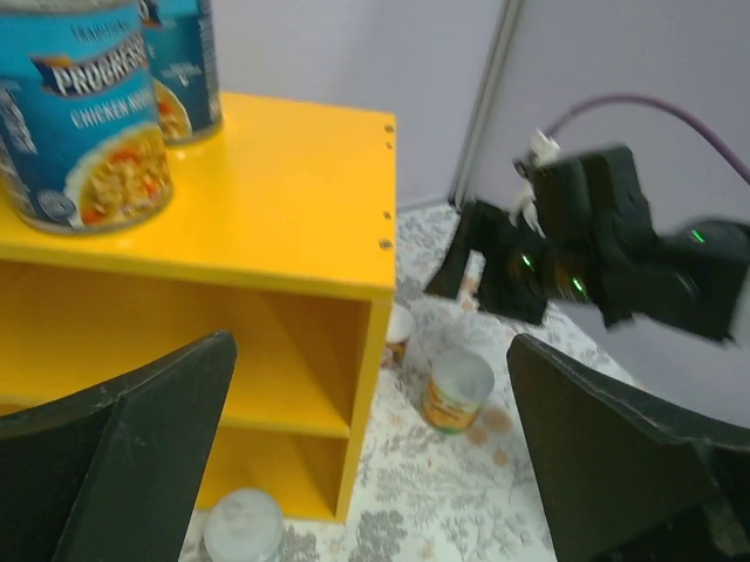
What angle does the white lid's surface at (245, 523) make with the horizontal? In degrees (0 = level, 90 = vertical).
2°
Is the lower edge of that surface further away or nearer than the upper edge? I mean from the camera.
nearer
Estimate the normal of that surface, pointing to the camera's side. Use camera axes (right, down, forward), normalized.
[0.14, -0.70, -0.70]
